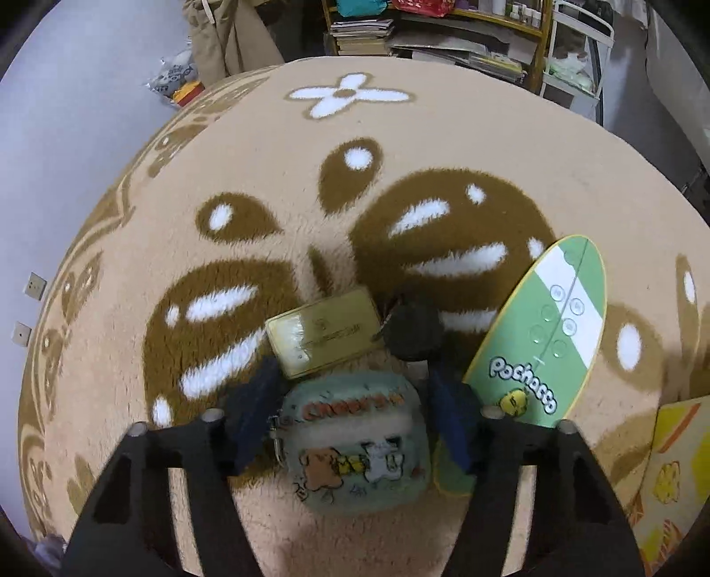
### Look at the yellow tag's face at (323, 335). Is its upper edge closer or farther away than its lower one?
farther away

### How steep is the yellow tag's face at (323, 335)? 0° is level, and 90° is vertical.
4 degrees

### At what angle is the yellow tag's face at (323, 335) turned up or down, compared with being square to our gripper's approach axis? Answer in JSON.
{"direction": "up", "degrees": 36}

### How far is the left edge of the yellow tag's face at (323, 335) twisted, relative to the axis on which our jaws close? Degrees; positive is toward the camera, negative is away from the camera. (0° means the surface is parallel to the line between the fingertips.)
-5

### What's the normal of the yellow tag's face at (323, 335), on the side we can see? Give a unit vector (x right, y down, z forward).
[-0.06, -0.36, -0.93]

